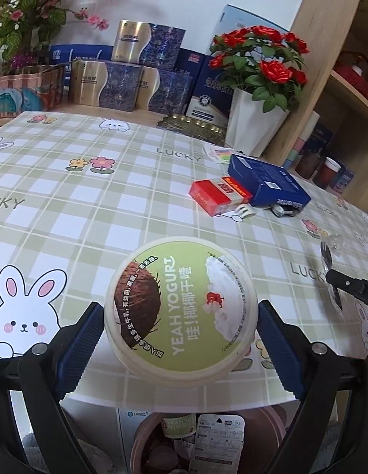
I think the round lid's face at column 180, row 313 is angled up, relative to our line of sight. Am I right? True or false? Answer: True
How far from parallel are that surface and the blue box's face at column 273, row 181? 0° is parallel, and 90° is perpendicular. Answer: 14°
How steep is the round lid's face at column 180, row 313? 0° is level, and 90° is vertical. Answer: 15°
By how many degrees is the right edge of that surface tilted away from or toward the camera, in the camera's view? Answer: Away by 6°
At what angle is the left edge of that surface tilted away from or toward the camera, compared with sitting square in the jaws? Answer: Toward by 4°
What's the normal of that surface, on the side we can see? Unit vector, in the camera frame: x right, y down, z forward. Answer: [0.11, -0.55, -0.83]
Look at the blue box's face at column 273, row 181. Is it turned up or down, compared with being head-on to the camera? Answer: Up
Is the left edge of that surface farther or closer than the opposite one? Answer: Closer
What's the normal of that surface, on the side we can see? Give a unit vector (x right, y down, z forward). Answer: [0.29, -0.66, -0.69]
